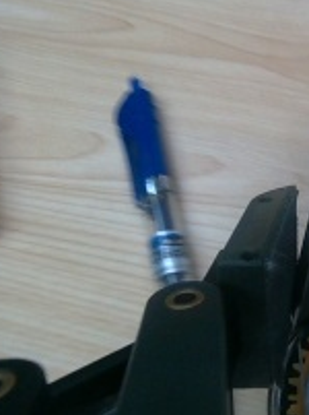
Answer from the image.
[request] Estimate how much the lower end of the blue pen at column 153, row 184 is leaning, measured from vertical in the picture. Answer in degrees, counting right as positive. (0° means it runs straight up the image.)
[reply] 14
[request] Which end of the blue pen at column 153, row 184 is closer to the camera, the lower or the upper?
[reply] lower
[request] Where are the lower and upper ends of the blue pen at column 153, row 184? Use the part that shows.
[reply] column 177, row 282 and column 128, row 79
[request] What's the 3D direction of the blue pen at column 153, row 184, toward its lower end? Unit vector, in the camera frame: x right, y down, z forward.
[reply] x=0.19, y=0.83, z=-0.52
